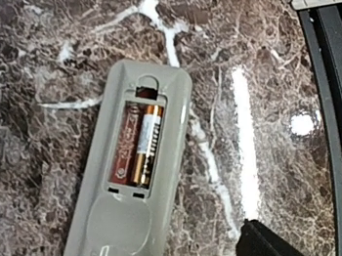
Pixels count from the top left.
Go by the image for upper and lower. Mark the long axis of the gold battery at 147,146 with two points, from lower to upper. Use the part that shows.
139,186 and 154,105
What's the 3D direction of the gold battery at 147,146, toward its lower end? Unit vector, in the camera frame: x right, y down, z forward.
[-0.13, 0.95, -0.29]
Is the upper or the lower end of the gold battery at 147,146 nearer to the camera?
the lower end
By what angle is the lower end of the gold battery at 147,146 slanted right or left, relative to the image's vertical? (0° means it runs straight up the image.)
10° left
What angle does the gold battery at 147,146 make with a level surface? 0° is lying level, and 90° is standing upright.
0°
